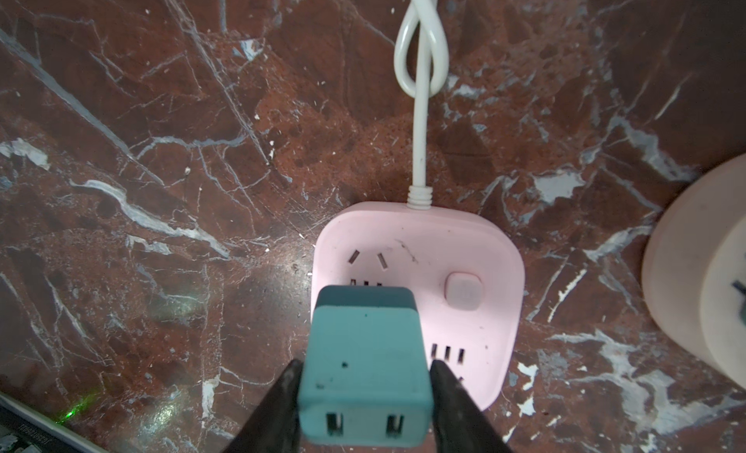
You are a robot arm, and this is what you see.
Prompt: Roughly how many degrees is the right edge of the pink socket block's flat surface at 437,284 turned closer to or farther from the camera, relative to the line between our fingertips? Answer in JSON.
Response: {"direction": "closer", "degrees": 10}

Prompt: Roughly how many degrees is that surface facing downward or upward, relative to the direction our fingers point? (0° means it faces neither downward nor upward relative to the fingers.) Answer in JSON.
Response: {"direction": "up", "degrees": 13}

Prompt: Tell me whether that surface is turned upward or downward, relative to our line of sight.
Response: down

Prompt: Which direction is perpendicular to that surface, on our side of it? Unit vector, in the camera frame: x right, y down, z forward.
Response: [-0.14, 0.24, -0.96]

